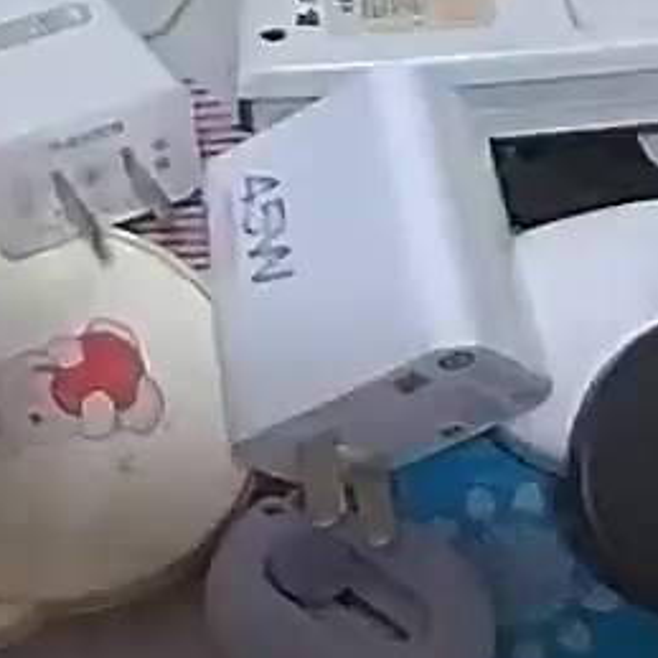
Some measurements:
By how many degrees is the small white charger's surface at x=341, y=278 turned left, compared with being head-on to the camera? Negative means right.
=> 41
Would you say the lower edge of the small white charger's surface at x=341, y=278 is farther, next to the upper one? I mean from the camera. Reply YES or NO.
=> NO
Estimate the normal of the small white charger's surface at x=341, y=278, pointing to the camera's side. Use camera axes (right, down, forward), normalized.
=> [-0.62, -0.33, -0.71]
